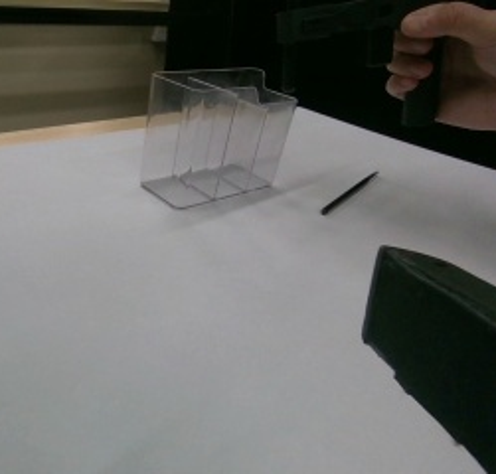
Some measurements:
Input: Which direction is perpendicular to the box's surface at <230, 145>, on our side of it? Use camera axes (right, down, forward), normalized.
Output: x=0.70, y=0.51, z=-0.50
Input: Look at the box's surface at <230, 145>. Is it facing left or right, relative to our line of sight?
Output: right
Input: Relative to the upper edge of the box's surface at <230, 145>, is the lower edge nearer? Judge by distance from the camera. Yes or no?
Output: no
